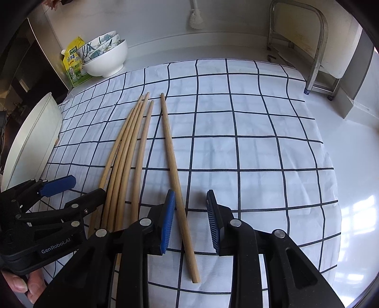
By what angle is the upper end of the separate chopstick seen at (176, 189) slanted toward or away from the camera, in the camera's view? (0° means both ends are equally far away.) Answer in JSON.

{"direction": "away", "degrees": 30}

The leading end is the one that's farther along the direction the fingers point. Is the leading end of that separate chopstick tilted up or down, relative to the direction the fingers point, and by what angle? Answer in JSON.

{"direction": "up", "degrees": 47}

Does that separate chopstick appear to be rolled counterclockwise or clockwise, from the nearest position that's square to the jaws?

counterclockwise

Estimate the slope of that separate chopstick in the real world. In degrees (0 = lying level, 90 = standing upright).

0°

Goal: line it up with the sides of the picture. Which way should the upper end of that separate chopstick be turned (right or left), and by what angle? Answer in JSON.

{"turn": "right", "degrees": 10}

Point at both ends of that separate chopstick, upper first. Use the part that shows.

(162, 93) and (197, 283)

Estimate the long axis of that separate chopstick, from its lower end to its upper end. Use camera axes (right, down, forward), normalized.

(-0.20, -0.84, 0.51)

